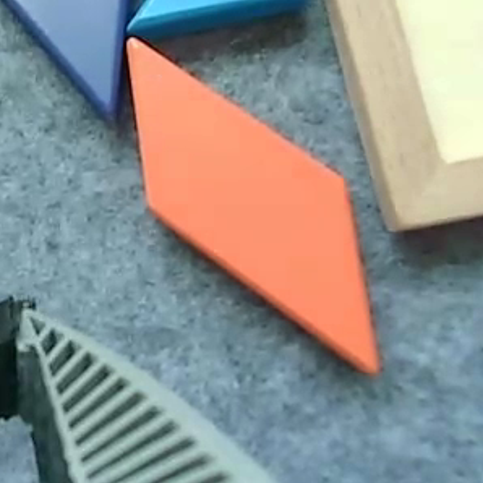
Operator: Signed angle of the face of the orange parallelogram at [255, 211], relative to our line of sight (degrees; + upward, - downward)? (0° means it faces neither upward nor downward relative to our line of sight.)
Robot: 8
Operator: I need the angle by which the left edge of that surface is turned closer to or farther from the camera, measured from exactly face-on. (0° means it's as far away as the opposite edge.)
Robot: closer by 3 degrees
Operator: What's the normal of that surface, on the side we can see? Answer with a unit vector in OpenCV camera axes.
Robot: [0.03, -0.10, -0.99]
